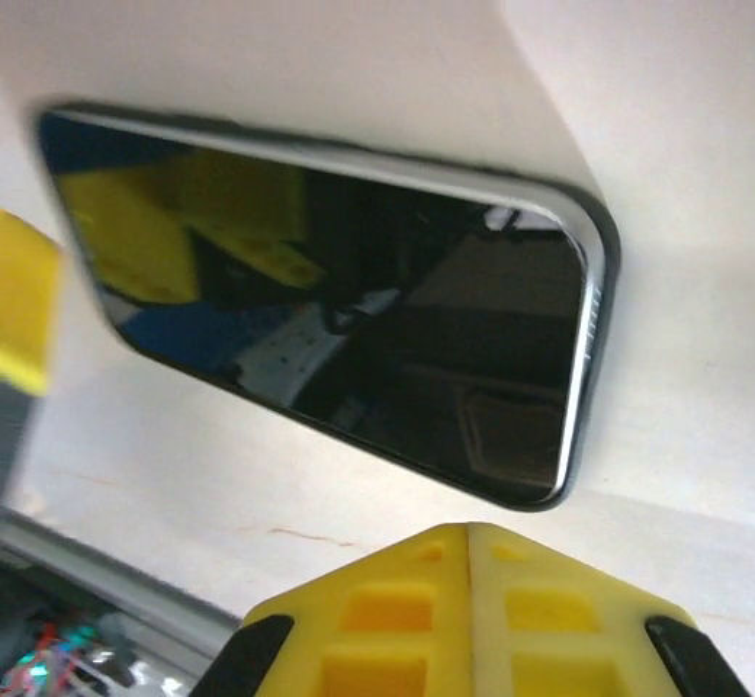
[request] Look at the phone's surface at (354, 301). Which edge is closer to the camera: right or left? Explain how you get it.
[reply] Normal (right, down, forward): x=-0.55, y=0.46, z=-0.70
Result: the right edge
